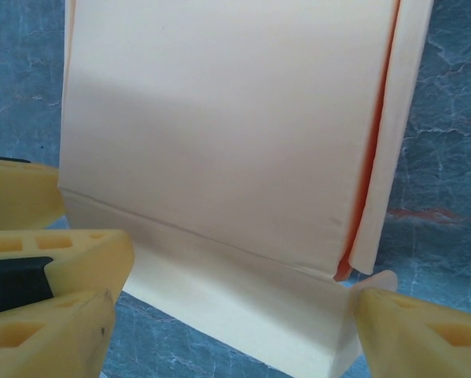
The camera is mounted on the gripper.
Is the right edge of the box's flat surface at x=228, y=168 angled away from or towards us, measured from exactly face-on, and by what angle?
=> towards by 28°
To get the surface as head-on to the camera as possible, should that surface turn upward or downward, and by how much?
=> 0°
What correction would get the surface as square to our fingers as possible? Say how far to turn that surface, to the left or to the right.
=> turn it right by 29°
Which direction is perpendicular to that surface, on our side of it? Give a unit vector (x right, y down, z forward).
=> x=-0.45, y=0.05, z=-0.89
